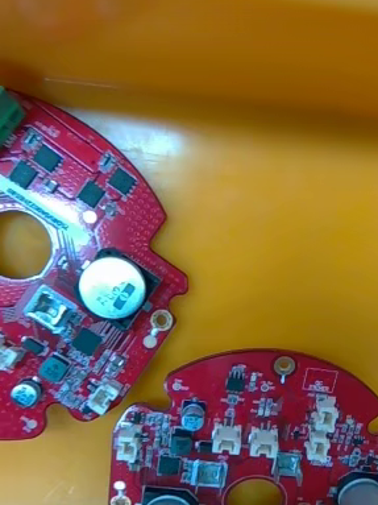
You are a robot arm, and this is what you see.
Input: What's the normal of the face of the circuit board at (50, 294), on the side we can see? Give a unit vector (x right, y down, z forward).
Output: [0.07, -0.06, -1.00]
